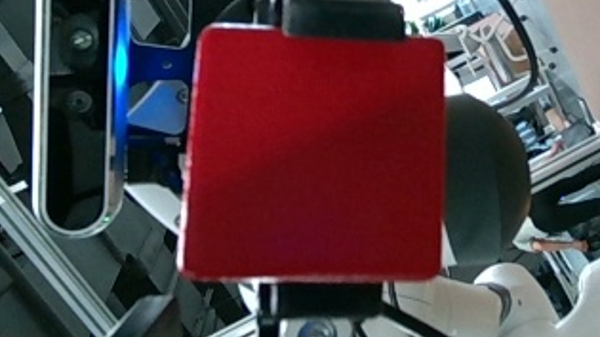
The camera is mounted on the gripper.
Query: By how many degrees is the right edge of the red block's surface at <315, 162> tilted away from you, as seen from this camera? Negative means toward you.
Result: -2
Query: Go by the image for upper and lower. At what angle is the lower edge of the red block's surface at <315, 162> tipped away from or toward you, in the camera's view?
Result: 2 degrees away from me
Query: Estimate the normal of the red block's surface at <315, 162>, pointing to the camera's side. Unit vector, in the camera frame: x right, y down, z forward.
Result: (-0.05, 0.05, -1.00)
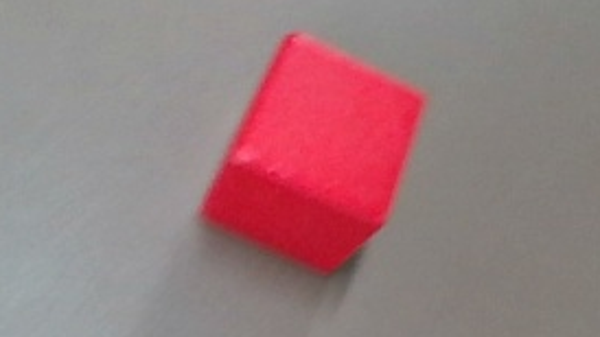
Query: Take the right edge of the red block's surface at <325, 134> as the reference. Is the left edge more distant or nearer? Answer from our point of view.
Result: nearer
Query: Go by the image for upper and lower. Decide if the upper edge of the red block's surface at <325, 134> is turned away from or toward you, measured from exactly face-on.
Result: away from me
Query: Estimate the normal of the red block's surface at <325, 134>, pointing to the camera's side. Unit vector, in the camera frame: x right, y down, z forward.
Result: (0.30, -0.40, -0.87)
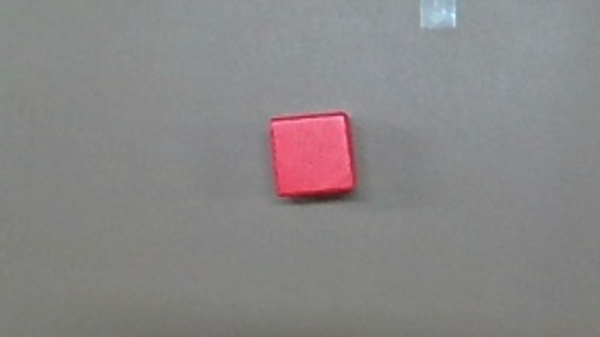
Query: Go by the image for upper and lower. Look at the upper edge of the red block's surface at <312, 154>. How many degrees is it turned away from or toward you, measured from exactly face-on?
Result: 0 degrees
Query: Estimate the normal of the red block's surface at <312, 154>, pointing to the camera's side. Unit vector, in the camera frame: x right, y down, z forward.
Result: (-0.12, 0.02, -0.99)
